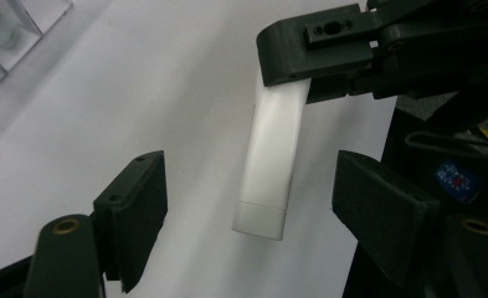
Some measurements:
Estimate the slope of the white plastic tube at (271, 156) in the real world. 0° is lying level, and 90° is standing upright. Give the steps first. Ends: upper (287, 76); lower (254, 235)
Axis, lower to upper (right, down, forward): [0.21, -0.97, 0.12]
Up: [0.20, -0.31, -0.93]
Result: 14 degrees
